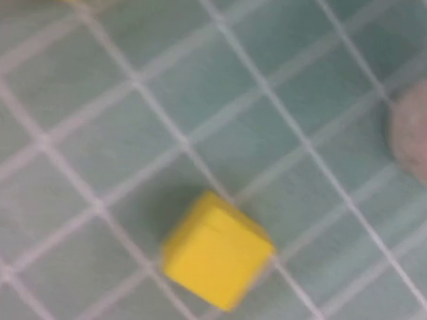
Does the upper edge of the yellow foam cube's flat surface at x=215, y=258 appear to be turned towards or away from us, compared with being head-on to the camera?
towards

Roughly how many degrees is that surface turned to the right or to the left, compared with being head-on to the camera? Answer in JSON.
{"direction": "right", "degrees": 7}

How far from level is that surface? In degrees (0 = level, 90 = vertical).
3 deg

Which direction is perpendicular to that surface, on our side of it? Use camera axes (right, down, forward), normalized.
x=0.10, y=0.14, z=-0.98

